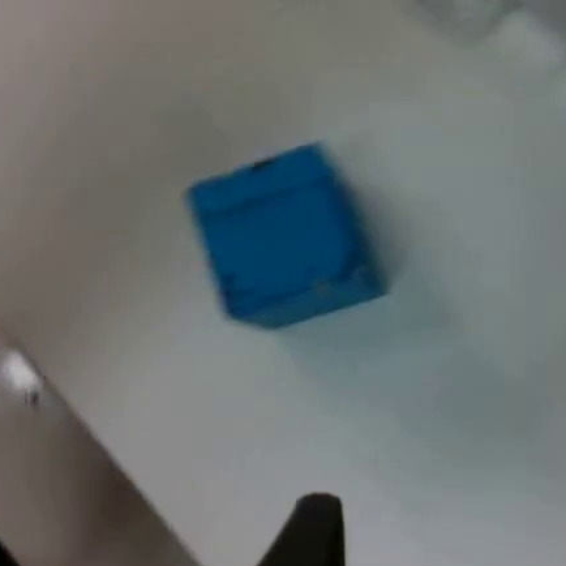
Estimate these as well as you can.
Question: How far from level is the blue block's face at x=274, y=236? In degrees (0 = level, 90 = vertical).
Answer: 2°

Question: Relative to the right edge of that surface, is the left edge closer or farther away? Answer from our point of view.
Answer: Farther away

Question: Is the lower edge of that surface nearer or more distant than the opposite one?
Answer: Nearer

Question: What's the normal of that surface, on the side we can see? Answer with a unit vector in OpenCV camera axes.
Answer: [-0.30, -0.21, -0.93]

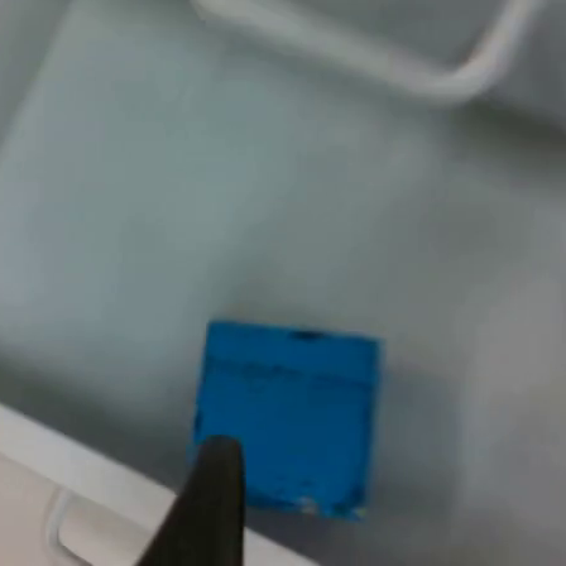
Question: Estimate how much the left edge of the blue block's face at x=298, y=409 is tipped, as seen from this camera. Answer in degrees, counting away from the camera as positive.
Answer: 2

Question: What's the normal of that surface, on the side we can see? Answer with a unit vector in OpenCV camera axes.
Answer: [-0.05, -0.26, -0.96]

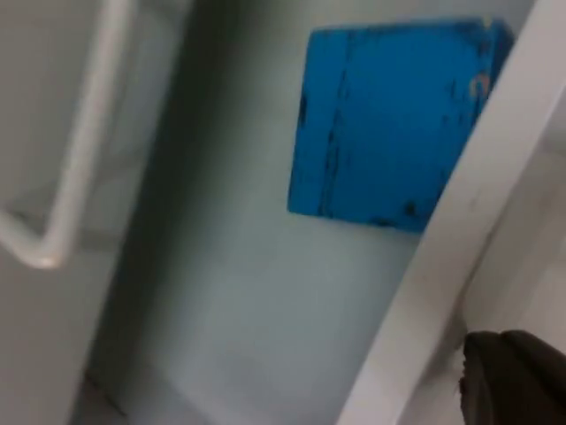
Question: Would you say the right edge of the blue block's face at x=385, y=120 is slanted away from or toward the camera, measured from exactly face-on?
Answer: Toward

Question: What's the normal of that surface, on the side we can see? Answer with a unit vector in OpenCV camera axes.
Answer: [-0.61, -0.01, -0.79]

